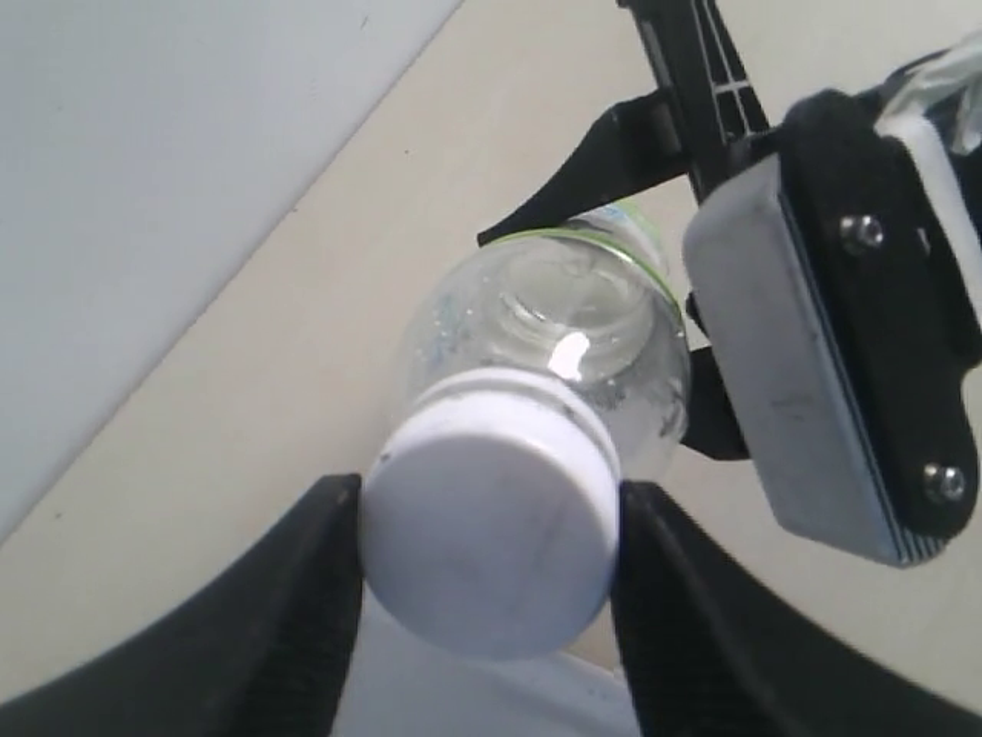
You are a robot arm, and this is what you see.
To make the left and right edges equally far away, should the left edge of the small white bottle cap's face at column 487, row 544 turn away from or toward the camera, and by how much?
turn it toward the camera by 8 degrees
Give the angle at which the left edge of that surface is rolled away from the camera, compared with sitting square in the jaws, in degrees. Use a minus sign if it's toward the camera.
7
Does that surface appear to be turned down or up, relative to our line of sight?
down
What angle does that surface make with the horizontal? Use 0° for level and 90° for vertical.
33 degrees
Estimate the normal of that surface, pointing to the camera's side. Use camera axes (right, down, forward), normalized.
x=-0.11, y=0.29, z=-0.95
